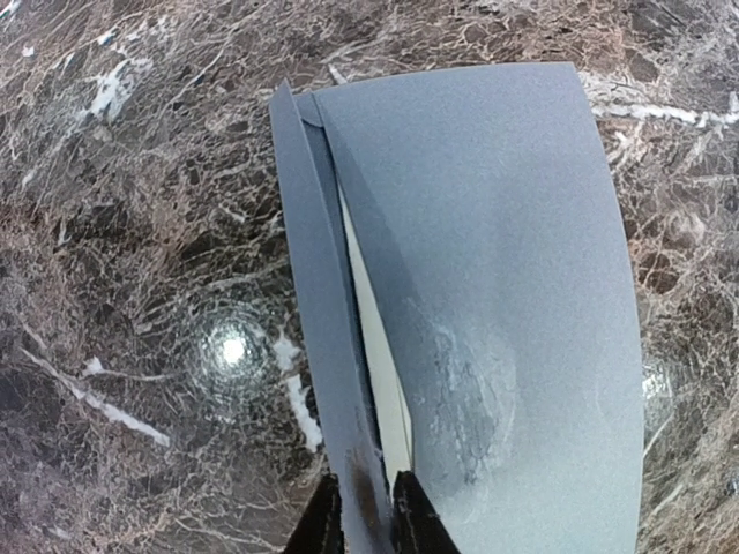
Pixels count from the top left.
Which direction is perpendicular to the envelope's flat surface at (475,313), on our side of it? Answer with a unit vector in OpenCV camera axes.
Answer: x=-0.03, y=-0.06, z=-1.00
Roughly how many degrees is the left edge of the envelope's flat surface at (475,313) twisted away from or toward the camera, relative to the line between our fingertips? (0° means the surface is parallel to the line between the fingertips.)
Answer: 2° away
